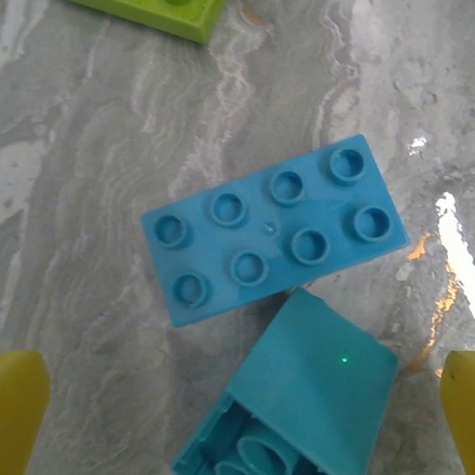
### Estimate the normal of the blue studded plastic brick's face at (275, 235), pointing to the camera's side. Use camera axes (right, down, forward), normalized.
x=-0.12, y=-0.11, z=-0.99

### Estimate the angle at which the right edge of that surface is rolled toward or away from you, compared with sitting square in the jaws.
6 degrees toward me.

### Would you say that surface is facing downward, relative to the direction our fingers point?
No.

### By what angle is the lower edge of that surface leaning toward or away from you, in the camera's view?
6 degrees toward me.

